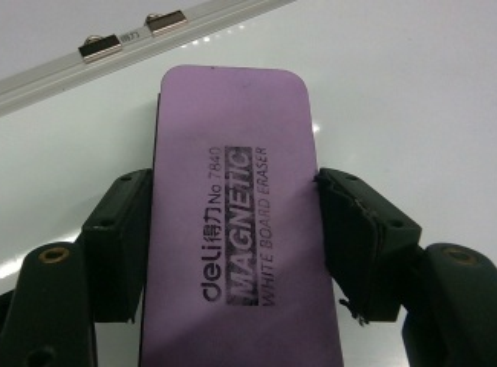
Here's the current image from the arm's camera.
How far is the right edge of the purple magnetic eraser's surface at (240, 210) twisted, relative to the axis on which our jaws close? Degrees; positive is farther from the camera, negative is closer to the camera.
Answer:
3
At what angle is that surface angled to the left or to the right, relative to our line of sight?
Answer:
Right by 9°.
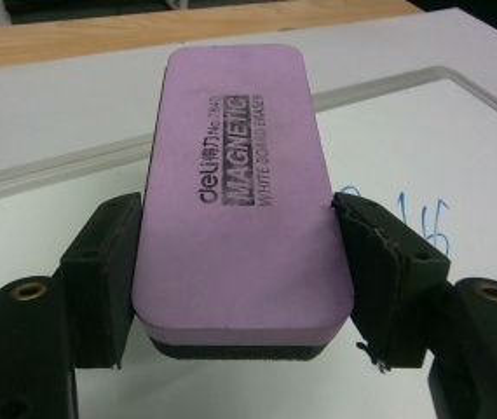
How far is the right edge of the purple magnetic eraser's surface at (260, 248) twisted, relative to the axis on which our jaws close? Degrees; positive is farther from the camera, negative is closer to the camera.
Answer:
1
